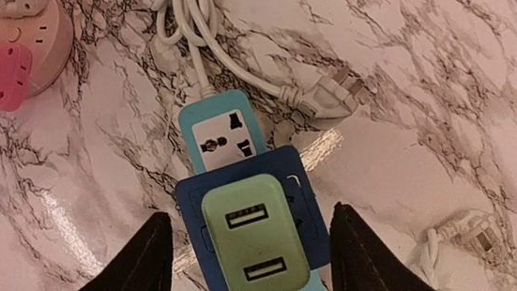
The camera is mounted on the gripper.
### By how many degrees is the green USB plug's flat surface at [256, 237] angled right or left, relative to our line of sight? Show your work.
Normal (right, down, forward): x=-0.01, y=-0.11, z=-0.99
Result: left by 1 degree

